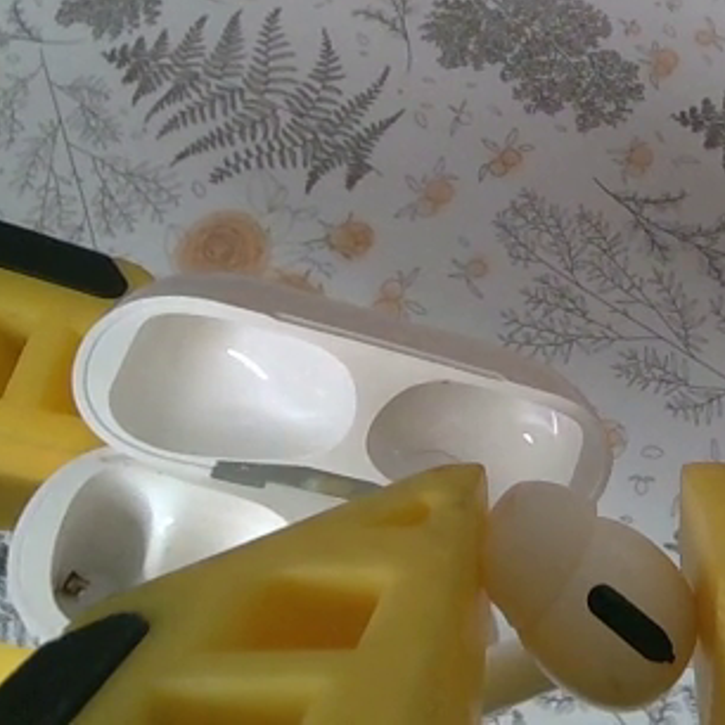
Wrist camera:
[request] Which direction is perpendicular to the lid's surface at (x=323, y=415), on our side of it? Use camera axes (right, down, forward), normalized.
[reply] (-0.06, 0.48, -0.87)
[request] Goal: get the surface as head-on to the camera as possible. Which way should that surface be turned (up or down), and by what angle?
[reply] Turn it up by 32°.
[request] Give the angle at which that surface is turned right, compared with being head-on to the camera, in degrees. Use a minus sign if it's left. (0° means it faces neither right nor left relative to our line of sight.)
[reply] -6
